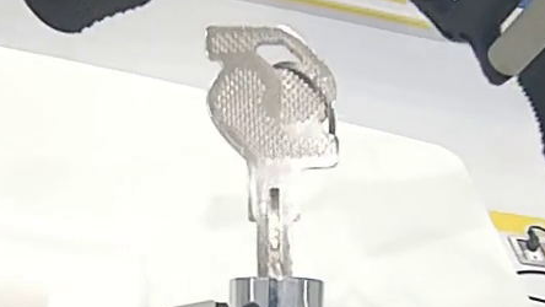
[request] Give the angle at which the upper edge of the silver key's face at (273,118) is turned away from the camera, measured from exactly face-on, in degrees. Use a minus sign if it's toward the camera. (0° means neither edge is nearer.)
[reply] 28
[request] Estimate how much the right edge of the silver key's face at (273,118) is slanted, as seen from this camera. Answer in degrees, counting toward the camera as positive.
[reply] -6
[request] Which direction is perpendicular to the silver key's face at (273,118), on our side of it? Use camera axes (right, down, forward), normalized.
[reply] (0.09, -0.43, -0.90)
